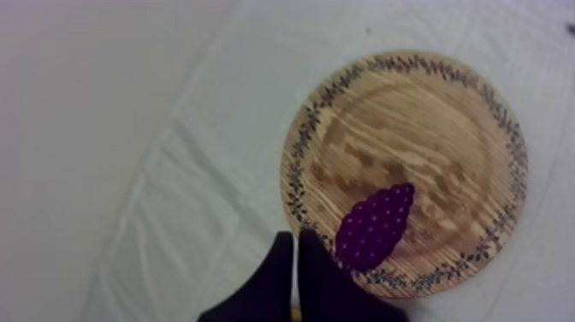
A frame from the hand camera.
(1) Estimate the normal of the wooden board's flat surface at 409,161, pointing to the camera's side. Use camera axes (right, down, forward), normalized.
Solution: (-0.39, -0.25, -0.89)
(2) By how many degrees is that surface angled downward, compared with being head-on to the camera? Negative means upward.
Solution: -15
